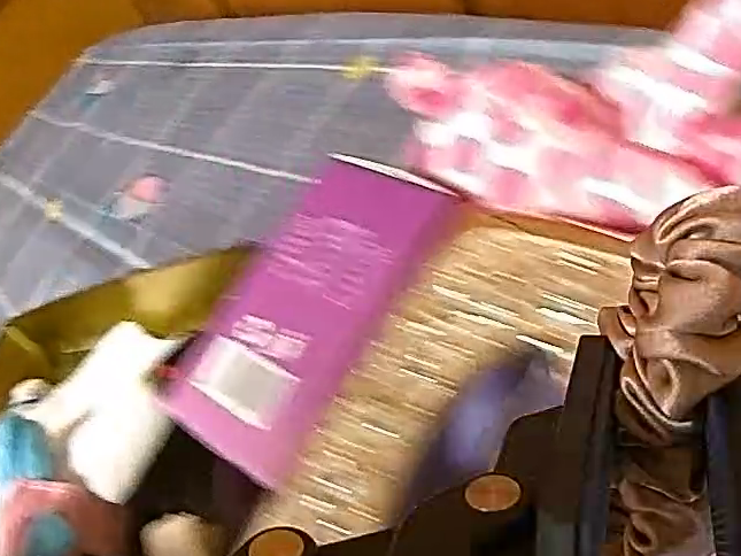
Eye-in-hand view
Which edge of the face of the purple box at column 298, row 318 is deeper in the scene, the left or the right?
Left

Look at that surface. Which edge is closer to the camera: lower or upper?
Lower

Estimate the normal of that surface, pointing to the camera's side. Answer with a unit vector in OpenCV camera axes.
x=-0.38, y=-0.52, z=-0.77

